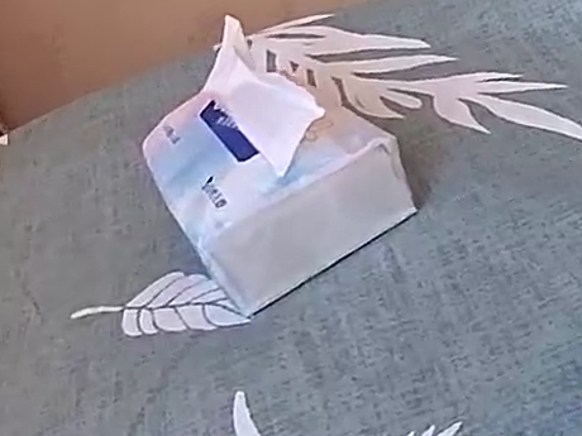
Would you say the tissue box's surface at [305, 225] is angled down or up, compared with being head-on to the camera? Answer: Down.
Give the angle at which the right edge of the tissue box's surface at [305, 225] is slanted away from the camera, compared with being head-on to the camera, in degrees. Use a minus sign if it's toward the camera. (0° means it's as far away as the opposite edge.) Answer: 24
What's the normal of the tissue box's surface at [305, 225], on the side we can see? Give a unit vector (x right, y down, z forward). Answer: x=0.36, y=0.35, z=-0.86
